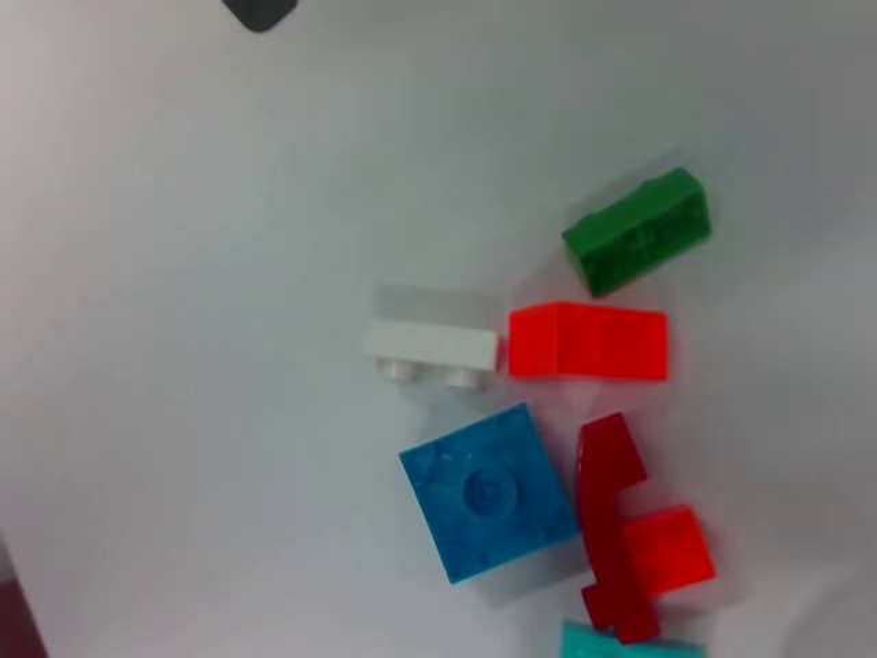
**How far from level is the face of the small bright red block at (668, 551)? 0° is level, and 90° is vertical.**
2°

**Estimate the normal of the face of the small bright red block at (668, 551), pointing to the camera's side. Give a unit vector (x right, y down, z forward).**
x=-0.11, y=-0.07, z=-0.99

